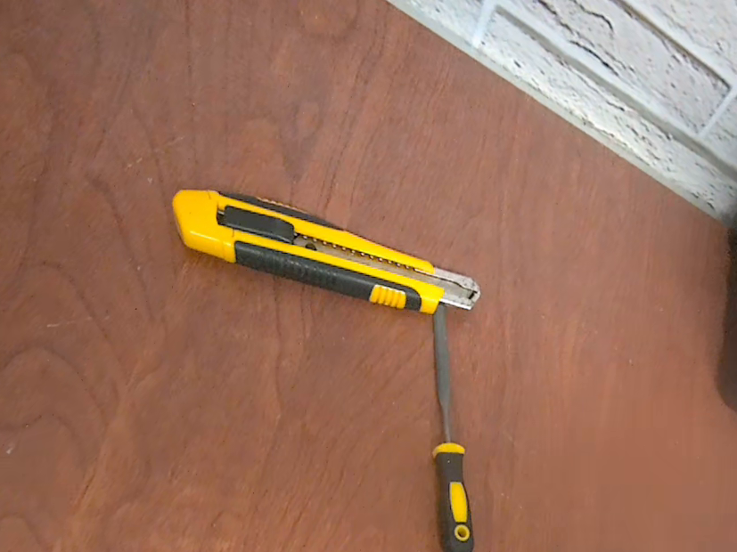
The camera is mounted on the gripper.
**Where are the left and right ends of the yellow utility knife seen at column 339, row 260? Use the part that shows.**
column 172, row 207 and column 477, row 303

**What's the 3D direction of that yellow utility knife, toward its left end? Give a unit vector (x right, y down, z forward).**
x=-0.97, y=-0.22, z=-0.09

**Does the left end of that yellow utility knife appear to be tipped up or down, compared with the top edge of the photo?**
Up

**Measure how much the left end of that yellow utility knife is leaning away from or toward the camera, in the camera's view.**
3 deg toward the camera

